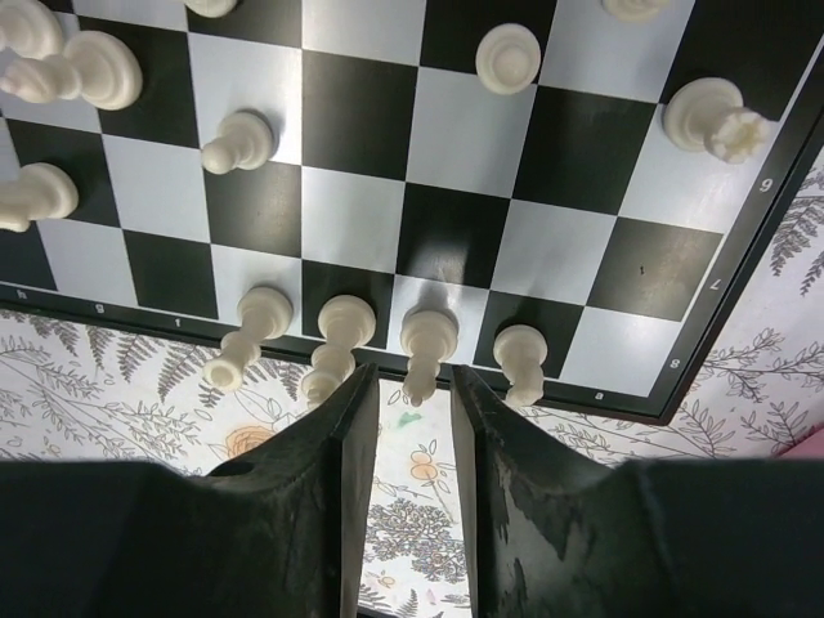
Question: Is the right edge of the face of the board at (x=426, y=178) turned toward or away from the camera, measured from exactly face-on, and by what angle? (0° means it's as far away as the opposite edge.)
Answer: 6° toward

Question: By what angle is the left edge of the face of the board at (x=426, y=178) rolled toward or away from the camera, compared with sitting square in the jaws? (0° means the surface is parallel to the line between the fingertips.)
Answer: 7° away

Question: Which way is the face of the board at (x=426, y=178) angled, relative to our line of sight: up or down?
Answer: down

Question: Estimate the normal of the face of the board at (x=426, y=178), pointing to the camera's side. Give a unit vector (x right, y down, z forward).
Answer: (-0.13, 0.53, -0.84)

